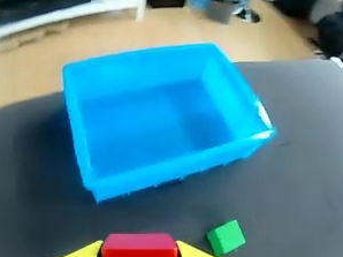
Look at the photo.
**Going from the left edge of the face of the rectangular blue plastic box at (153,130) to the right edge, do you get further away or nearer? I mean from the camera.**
Further away

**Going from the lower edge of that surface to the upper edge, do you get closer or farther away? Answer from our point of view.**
Farther away

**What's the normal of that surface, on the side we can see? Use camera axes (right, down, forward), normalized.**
x=0.20, y=-0.52, z=-0.83

